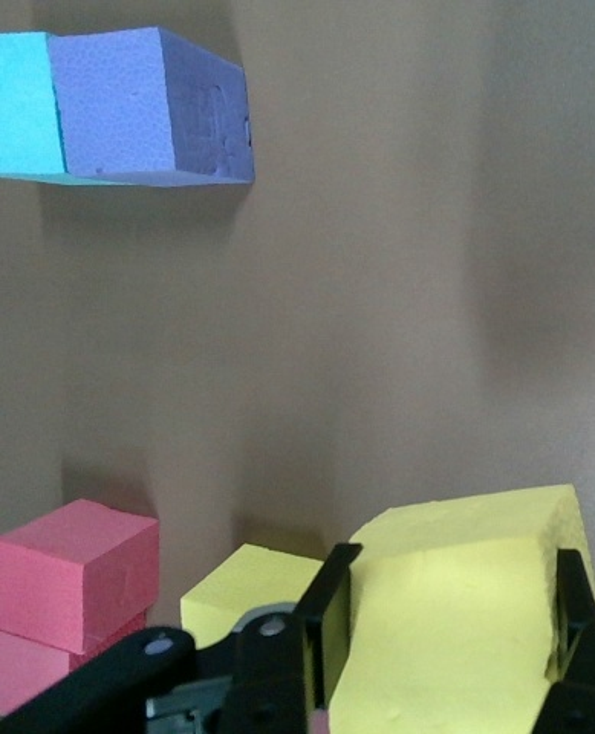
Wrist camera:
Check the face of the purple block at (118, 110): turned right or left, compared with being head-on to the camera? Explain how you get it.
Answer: Normal (right, down, forward): x=-0.49, y=0.19, z=-0.85
Result: left
